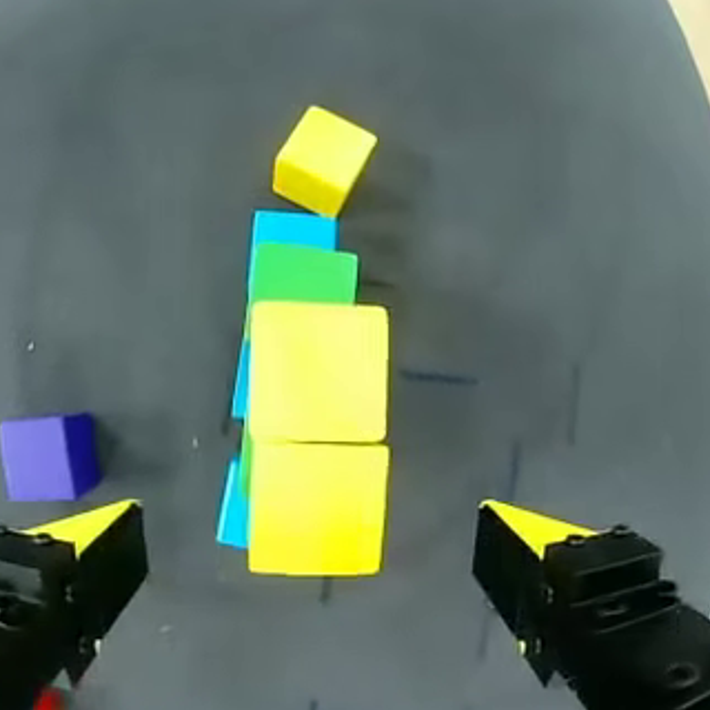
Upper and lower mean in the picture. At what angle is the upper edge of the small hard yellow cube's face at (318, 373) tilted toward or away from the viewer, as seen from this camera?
away from the viewer by 3°
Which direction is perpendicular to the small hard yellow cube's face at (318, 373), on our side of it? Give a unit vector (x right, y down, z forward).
x=0.19, y=-0.09, z=-0.98
